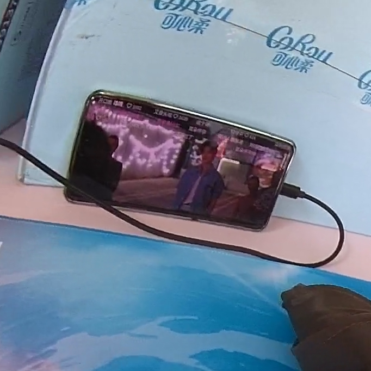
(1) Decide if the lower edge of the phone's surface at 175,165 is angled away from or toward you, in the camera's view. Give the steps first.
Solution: Normal (right, down, forward): (0.15, 0.21, -0.97)
Result: Away
